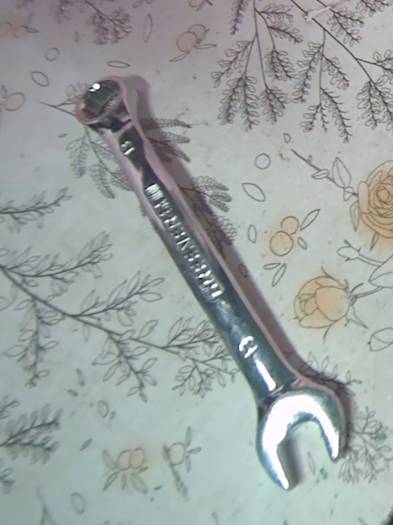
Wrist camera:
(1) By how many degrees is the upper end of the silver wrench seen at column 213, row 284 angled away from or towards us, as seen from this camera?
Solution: away by 31°
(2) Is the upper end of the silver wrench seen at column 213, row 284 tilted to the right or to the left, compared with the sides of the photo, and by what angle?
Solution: left by 31°
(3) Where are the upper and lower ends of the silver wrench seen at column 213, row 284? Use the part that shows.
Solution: column 91, row 82 and column 325, row 469
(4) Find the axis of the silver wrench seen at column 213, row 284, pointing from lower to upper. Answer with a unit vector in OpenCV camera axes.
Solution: (-0.43, -0.76, 0.49)
